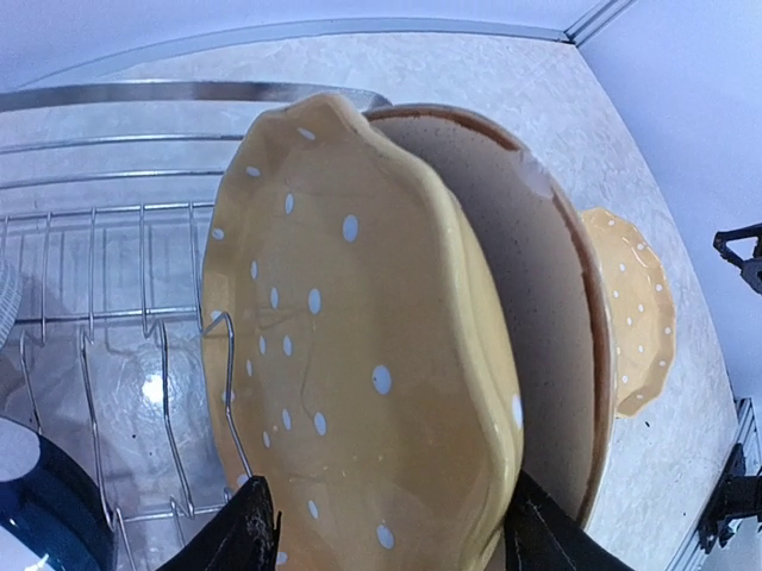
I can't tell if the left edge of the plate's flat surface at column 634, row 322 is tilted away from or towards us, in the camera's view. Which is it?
Towards us.

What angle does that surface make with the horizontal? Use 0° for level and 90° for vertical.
7 degrees.

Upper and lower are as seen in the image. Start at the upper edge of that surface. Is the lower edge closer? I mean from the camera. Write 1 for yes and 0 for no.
1

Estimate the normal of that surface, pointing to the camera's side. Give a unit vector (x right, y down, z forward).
(0.30, -0.24, -0.93)

